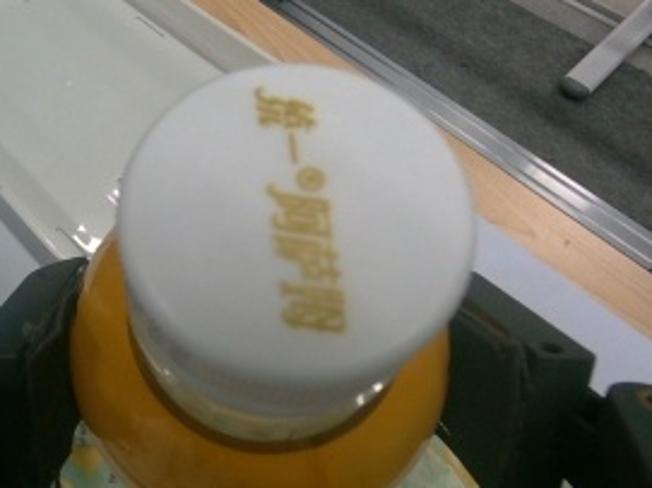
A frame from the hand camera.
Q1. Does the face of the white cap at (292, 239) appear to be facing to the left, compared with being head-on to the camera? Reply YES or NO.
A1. NO

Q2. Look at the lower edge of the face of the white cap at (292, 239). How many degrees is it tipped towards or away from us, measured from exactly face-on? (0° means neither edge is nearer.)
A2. towards us by 24°

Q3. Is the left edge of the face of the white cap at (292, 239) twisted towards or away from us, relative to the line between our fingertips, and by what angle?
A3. 0°

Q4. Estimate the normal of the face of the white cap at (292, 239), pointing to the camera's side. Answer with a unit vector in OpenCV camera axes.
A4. x=0.22, y=-0.39, z=-0.89

